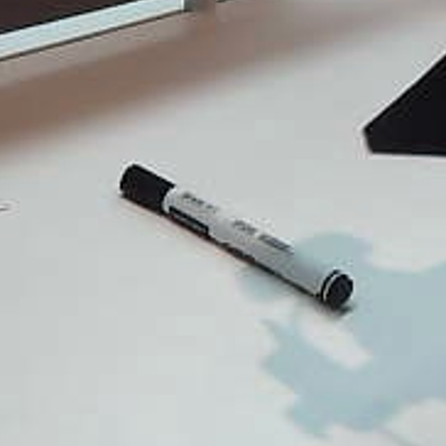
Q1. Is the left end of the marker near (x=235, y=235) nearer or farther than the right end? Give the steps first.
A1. Ends: left (x=122, y=175); right (x=350, y=295)
Axis, right to left (right, down, forward): (-0.74, -0.39, 0.54)
Result: Farther.

